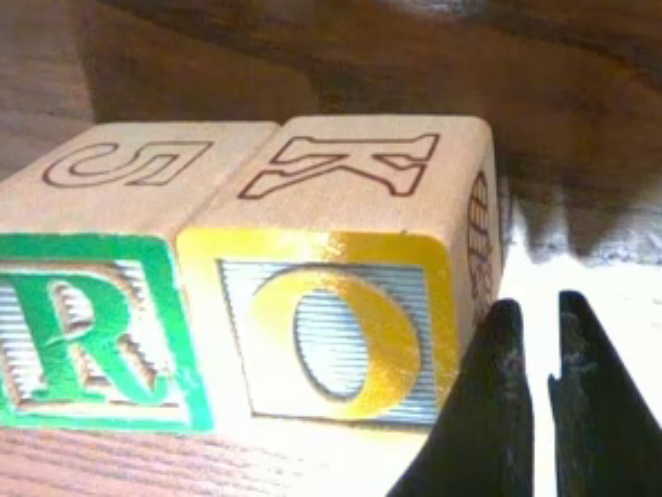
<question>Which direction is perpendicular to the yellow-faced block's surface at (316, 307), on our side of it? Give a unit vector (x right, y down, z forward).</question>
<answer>(-0.29, 0.55, -0.78)</answer>
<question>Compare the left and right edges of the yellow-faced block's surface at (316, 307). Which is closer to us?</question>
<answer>Right</answer>
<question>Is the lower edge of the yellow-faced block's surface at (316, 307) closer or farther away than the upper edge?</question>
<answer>Farther away</answer>
